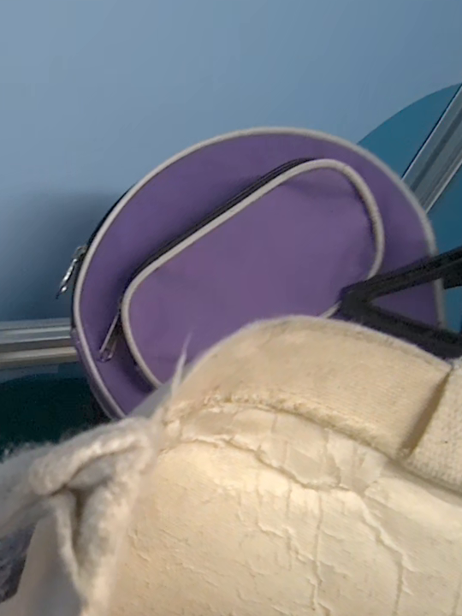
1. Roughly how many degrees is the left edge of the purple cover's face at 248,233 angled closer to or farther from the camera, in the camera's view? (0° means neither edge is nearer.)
closer to the camera by 25°
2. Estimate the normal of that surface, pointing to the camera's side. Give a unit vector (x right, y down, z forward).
x=0.40, y=0.07, z=-0.91
